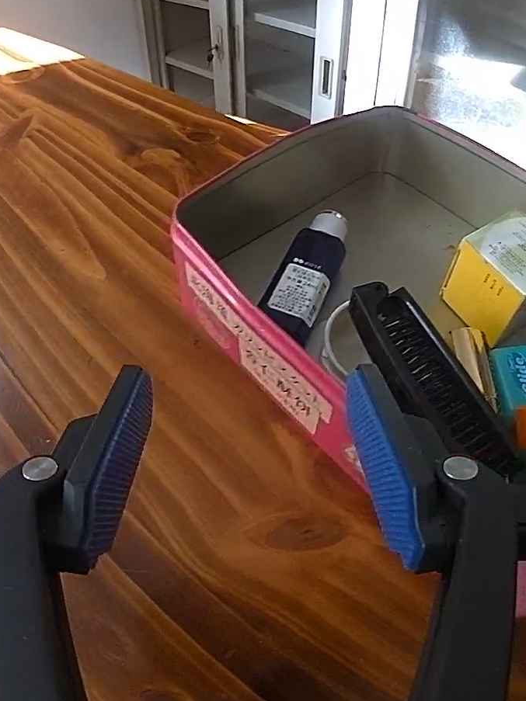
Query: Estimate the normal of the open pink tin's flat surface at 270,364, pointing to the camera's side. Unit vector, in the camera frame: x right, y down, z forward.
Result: [-0.76, 0.56, -0.33]
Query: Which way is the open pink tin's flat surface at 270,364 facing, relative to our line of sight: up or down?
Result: Down.
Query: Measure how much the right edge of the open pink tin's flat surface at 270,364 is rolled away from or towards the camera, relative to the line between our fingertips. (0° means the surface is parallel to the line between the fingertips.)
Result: 51 degrees towards.
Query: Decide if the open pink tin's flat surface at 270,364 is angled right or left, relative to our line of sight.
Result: Left.
